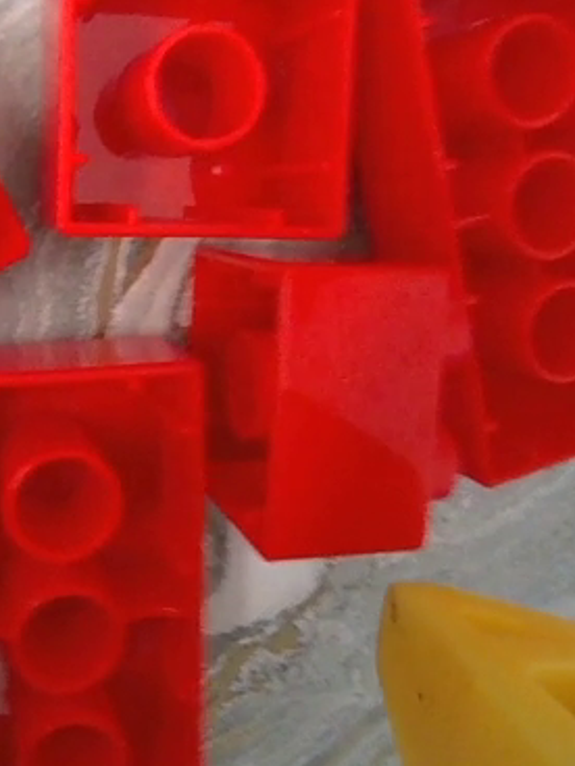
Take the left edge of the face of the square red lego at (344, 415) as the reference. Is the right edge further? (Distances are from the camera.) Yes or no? yes
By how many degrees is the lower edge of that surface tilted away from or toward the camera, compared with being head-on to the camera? 17° away
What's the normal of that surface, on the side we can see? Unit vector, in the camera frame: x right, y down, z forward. (0.34, 0.23, -0.91)
